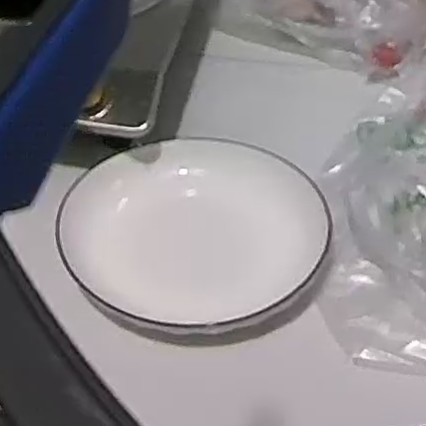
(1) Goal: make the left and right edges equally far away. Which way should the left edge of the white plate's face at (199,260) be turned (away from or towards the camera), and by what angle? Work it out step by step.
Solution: Normal (right, down, forward): (-0.11, -0.69, -0.72)
Result: Turn it 10° towards the camera.
